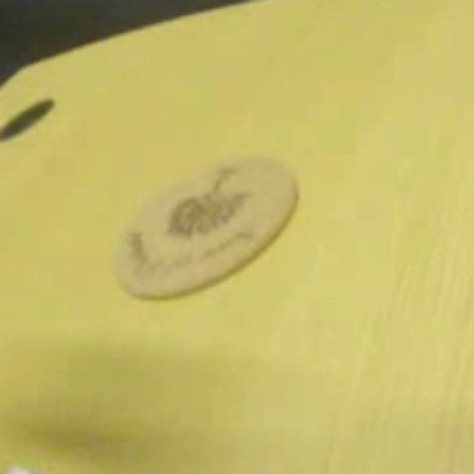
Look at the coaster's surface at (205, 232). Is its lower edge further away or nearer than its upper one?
nearer
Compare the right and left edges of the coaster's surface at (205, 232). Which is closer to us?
right
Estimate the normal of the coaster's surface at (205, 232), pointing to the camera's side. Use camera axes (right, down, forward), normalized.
[-0.39, -0.70, -0.60]
